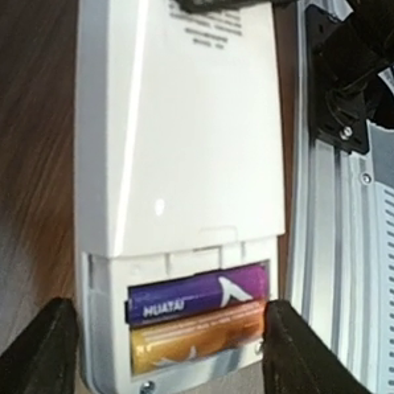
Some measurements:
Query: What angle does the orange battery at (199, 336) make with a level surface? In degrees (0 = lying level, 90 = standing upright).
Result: 9°
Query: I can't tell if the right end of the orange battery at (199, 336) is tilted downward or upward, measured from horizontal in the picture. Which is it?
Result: Up
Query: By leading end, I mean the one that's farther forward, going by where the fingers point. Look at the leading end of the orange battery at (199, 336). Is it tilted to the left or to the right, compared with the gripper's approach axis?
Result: Right
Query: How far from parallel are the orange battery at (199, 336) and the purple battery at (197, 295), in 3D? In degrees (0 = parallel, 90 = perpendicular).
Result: 1°
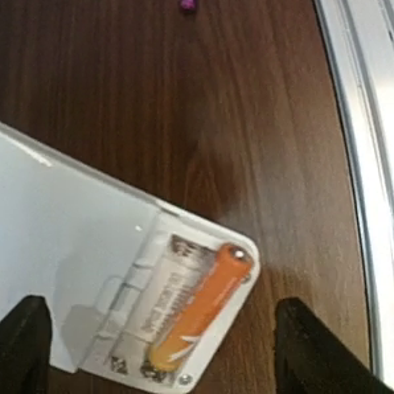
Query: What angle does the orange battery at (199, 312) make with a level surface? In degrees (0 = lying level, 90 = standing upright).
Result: 14°
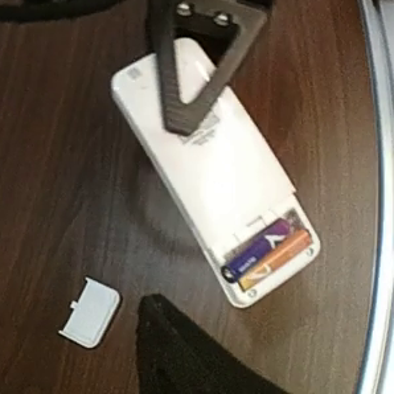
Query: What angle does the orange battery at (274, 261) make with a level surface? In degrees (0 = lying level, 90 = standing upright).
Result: 9°
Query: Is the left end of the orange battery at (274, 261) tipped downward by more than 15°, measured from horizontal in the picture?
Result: Yes
